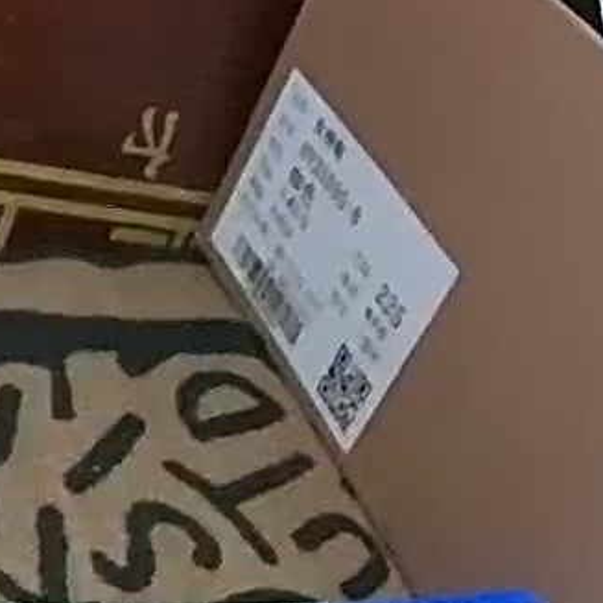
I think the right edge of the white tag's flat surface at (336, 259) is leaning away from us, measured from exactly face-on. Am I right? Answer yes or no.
No.
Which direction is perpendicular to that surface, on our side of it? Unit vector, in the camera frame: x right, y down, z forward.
x=-0.78, y=-0.06, z=-0.63
